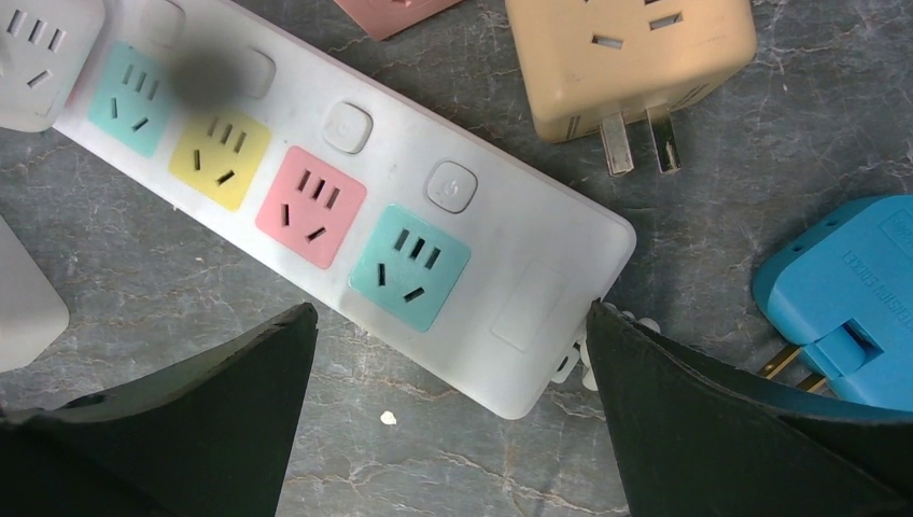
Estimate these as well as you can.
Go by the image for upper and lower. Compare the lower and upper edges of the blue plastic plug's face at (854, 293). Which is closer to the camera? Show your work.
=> Normal (right, down, forward): (-0.22, 0.11, -0.97)
Result: upper
